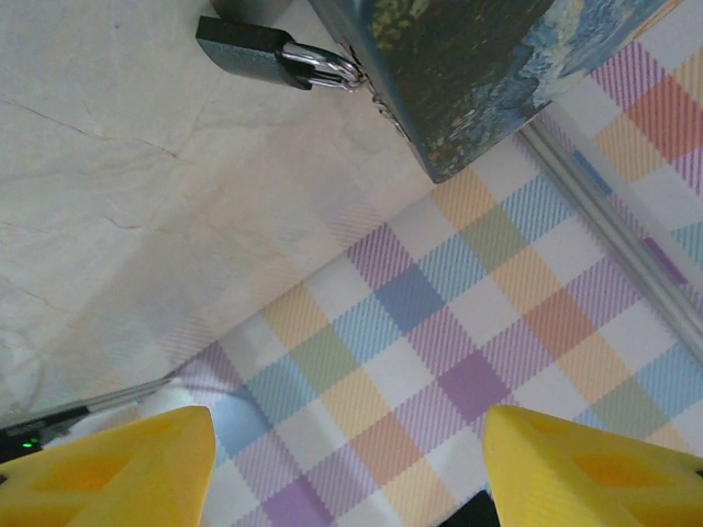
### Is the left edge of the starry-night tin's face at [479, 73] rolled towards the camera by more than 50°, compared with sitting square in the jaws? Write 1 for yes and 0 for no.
0

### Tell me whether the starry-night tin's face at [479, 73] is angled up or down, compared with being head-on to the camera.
Down

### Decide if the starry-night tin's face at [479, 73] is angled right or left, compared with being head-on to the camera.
Right

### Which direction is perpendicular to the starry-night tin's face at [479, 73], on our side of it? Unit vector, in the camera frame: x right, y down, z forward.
[0.57, 0.81, -0.13]

